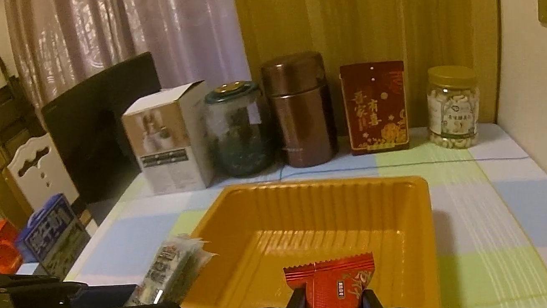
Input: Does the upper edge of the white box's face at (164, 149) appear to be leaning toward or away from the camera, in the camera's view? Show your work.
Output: Normal (right, down, forward): x=-0.18, y=0.45, z=-0.87
Result: Toward.
